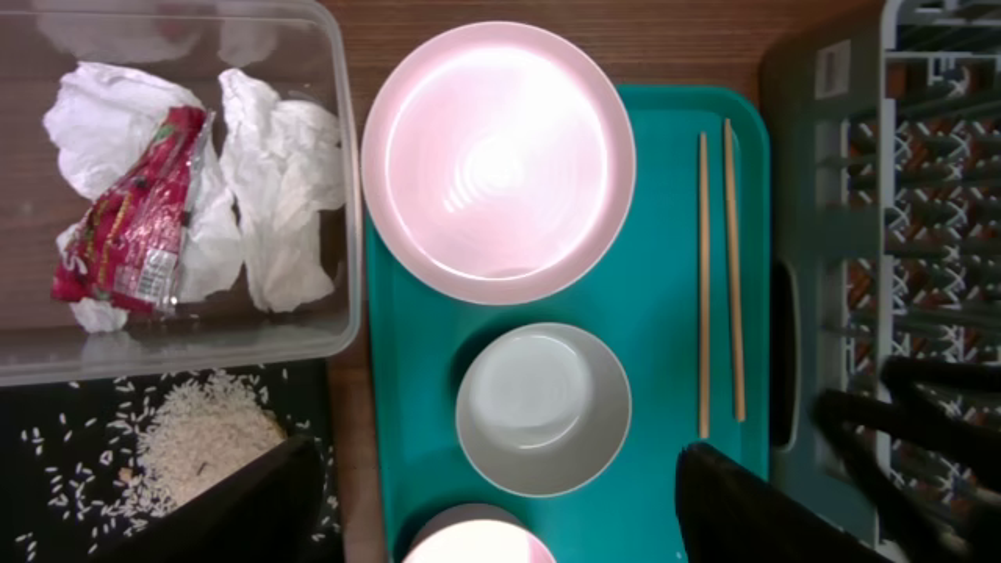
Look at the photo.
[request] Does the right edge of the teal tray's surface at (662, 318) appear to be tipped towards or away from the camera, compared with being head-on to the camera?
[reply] away
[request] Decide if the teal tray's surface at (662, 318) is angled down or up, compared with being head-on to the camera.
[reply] down
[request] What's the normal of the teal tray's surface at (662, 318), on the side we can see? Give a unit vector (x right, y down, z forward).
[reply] x=0.15, y=0.08, z=-0.99
